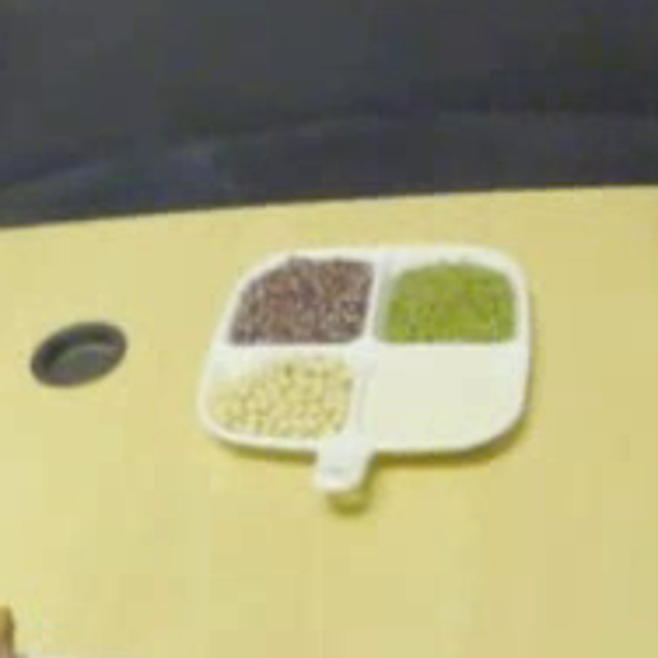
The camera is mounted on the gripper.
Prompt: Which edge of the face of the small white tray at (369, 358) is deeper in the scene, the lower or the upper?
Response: upper

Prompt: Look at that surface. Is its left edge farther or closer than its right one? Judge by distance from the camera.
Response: farther

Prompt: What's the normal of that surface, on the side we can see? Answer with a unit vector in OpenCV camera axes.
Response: x=-0.14, y=-0.79, z=-0.60

